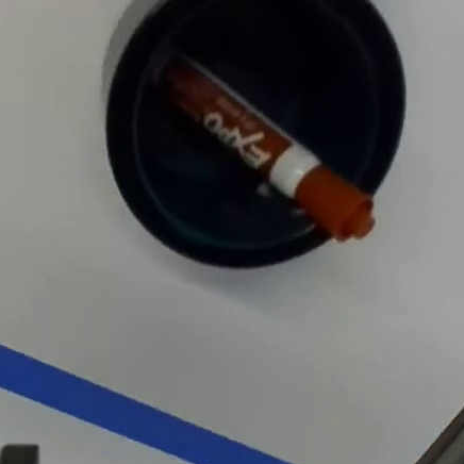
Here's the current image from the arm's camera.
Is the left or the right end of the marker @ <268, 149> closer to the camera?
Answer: The right end
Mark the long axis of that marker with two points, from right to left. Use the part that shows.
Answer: <367, 234> and <169, 64>
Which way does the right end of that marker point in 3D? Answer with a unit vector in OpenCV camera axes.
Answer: x=0.67, y=0.63, z=-0.40
